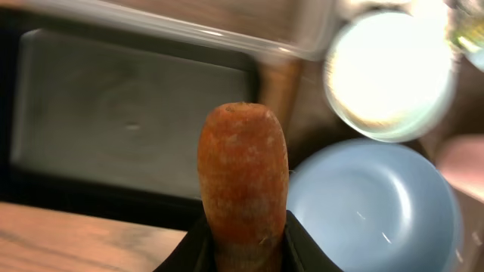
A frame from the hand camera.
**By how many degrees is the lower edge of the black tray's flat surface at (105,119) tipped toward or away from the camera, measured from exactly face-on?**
3° away

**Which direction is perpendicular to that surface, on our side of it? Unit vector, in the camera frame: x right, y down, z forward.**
x=0.04, y=0.11, z=-0.99

